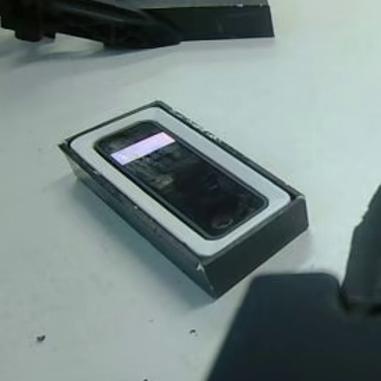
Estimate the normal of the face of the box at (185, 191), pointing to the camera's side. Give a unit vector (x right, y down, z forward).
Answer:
x=-0.24, y=-0.70, z=-0.67
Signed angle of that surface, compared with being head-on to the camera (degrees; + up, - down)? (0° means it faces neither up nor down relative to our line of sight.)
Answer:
46
